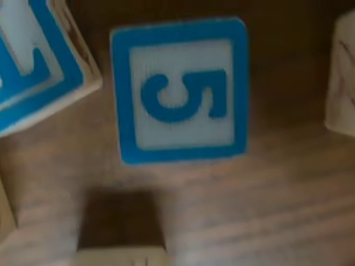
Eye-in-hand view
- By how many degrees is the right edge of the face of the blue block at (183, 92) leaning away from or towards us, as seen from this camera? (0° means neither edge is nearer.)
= away by 2°
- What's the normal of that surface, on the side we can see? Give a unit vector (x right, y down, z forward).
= [0.03, 0.10, -0.99]
